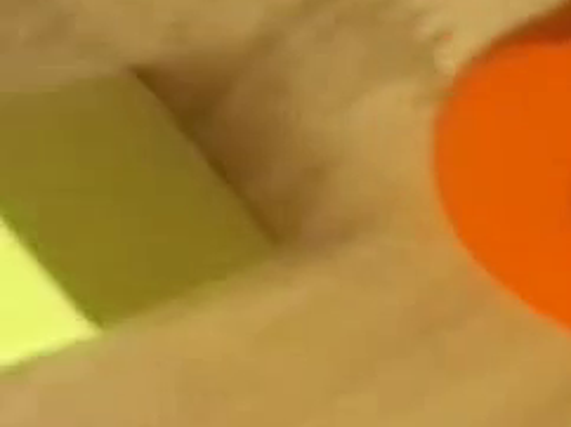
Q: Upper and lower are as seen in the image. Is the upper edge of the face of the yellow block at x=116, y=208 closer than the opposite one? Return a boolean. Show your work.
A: Normal (right, down, forward): (0.66, -0.30, -0.68)
Result: false
